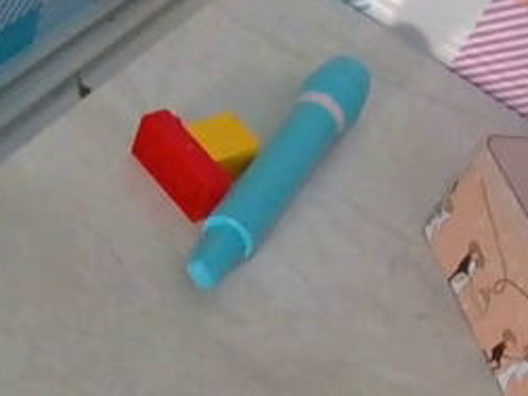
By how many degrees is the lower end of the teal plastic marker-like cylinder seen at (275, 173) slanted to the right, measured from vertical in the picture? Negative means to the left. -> -37
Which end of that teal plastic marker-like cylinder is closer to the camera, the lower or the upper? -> lower
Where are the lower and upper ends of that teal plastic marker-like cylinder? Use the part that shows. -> (193, 283) and (359, 62)
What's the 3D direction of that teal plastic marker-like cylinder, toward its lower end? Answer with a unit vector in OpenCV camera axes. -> (-0.44, 0.59, -0.68)
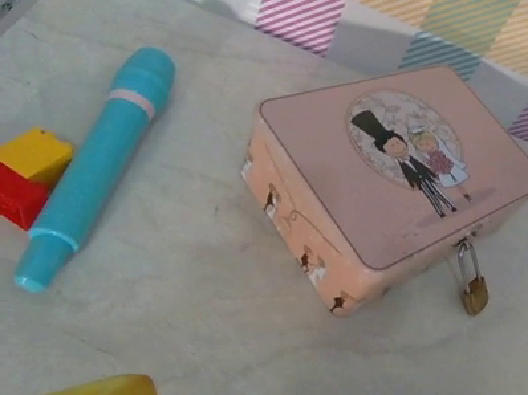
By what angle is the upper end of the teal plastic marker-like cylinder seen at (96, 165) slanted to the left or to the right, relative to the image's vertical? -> right by 28 deg
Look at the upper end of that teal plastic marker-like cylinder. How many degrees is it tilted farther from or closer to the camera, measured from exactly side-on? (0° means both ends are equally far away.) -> farther by 31 deg
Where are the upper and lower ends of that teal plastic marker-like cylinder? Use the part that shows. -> (159, 49) and (28, 290)
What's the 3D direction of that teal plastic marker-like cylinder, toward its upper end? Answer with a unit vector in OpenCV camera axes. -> (0.24, -0.82, 0.53)
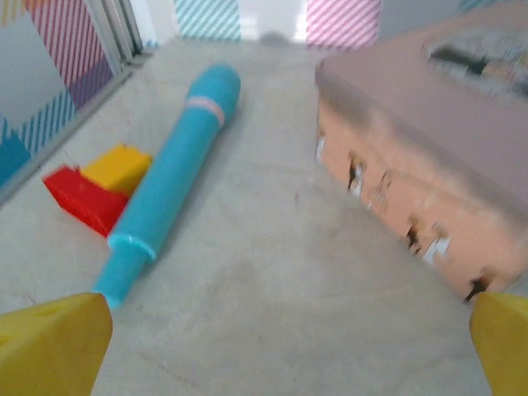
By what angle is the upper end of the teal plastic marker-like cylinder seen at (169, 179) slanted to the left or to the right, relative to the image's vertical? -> right by 27 deg
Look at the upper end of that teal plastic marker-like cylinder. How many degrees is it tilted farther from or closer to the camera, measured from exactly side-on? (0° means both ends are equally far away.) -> farther by 37 deg
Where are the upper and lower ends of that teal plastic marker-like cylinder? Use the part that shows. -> (228, 65) and (104, 305)
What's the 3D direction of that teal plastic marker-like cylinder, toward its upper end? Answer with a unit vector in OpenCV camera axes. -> (0.22, -0.78, 0.58)
